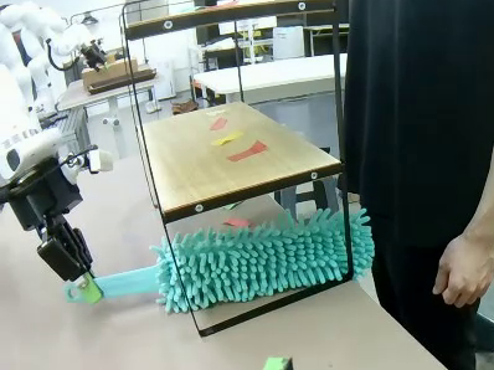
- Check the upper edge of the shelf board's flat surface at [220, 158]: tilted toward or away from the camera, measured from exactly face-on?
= Away from the camera.
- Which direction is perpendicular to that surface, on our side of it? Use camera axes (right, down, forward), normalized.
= (-0.16, -0.91, -0.39)
